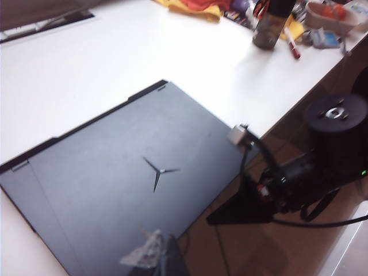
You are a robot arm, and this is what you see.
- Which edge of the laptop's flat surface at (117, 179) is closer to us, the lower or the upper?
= lower
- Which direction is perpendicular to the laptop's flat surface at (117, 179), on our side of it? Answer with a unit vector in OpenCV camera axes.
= [0.18, -0.62, -0.77]
